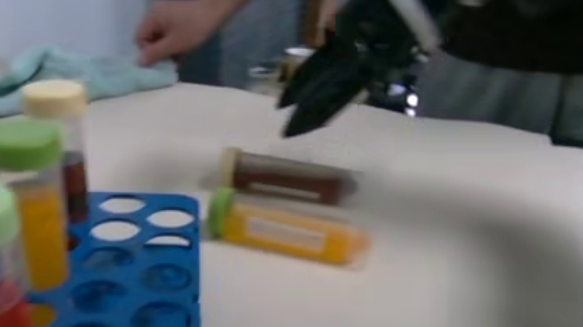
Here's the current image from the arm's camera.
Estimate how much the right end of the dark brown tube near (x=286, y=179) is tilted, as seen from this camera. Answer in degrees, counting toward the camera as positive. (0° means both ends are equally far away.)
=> 6
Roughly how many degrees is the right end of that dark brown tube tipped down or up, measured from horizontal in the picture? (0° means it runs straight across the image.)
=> 10° down
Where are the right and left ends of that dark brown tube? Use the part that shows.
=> (x=354, y=191) and (x=220, y=167)
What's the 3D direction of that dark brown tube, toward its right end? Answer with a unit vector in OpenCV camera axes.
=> [0.98, 0.19, -0.11]
